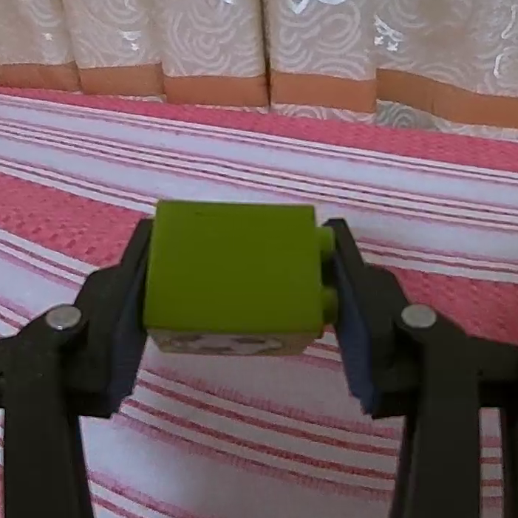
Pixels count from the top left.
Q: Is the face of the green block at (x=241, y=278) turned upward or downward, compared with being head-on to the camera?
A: up
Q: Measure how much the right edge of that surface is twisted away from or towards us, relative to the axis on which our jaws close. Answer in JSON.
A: {"direction": "towards", "degrees": 1}
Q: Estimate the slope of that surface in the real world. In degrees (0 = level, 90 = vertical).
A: 24°
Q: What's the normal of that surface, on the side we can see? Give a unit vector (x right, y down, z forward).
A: [0.03, -0.37, -0.93]
